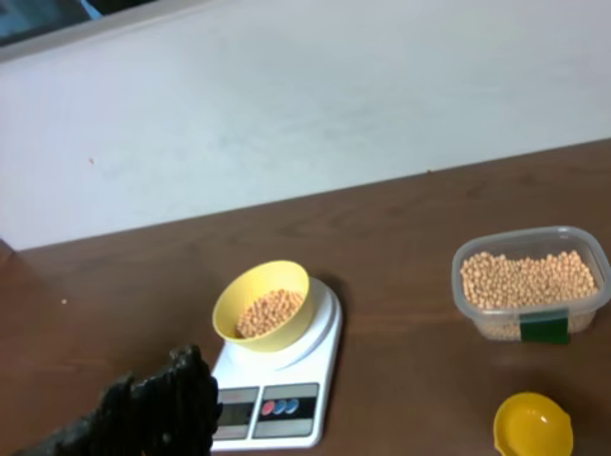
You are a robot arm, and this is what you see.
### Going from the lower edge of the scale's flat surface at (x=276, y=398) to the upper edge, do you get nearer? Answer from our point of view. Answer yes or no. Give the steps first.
Normal (right, down, forward): [-0.39, -0.69, -0.61]
Result: No

